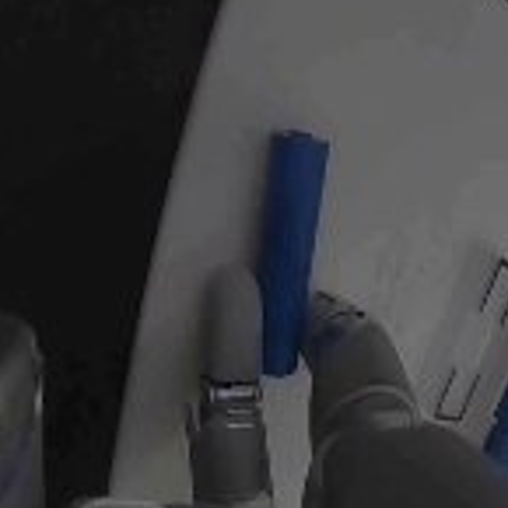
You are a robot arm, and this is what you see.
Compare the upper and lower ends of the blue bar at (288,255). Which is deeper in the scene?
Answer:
the lower end
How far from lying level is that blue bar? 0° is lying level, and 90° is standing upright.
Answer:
5 degrees
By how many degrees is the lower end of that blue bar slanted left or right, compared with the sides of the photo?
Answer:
left by 6 degrees
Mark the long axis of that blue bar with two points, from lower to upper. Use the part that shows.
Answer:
(276,376) and (301,131)
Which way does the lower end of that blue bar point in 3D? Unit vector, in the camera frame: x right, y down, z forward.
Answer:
[-0.08, 0.93, 0.37]
